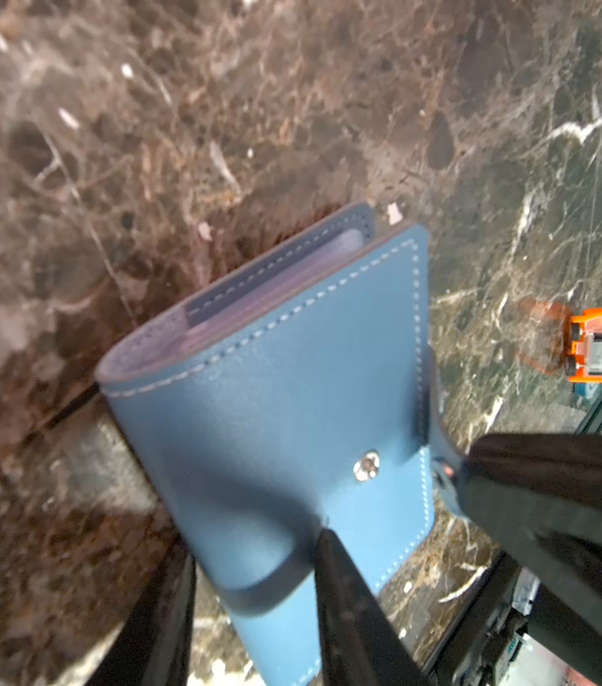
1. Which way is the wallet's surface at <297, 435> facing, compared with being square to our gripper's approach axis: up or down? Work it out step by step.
Normal (right, down, forward): [0.62, 0.28, -0.73]
Fingers: [-0.13, -0.47, 0.87]
Result: up
